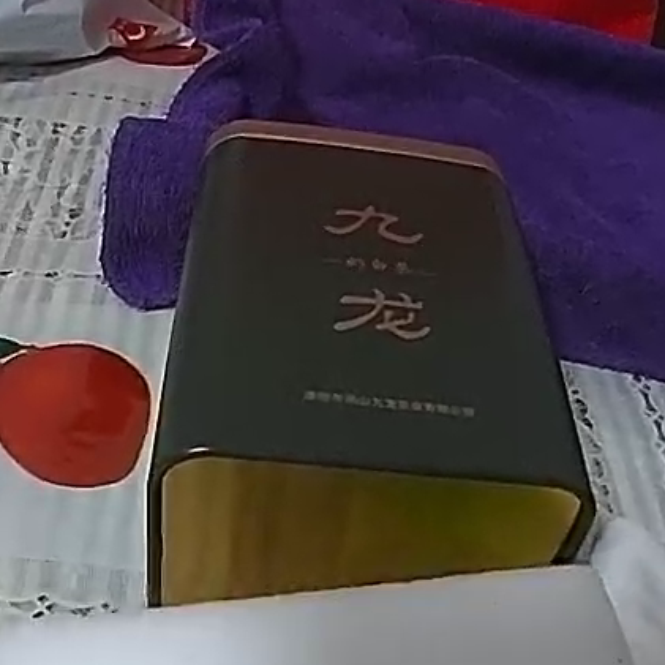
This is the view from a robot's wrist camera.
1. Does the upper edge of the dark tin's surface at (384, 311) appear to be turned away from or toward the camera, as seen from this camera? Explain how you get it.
Normal (right, down, forward): [0.14, -0.76, -0.63]
Result: Away
